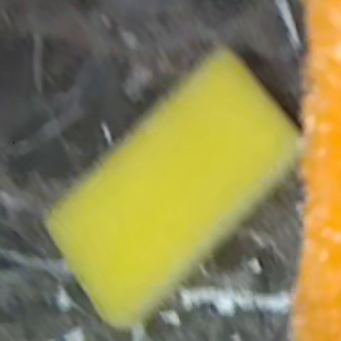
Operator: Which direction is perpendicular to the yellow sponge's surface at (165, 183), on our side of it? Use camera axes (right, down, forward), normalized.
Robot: (-0.53, -0.25, -0.81)
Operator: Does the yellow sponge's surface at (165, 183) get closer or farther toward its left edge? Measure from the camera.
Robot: farther
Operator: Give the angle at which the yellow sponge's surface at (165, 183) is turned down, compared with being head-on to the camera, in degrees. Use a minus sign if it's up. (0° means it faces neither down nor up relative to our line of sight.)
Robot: -16
